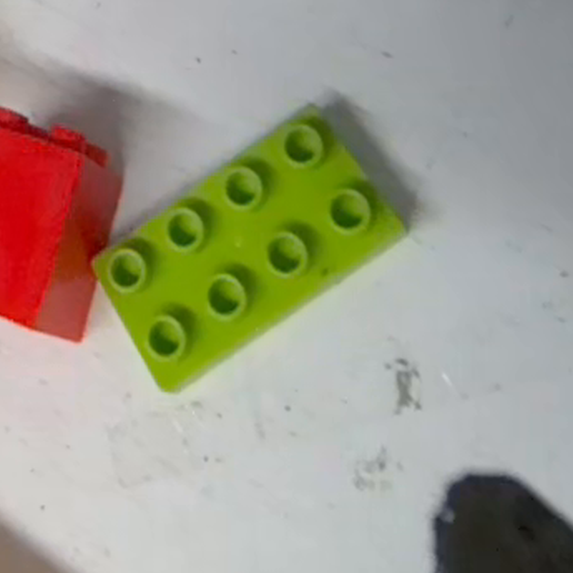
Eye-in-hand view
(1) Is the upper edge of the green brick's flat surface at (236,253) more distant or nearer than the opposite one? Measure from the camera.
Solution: more distant
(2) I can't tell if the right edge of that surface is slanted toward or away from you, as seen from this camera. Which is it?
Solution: toward me
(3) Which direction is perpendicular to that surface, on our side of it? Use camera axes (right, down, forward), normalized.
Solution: (-0.17, -0.12, -0.98)
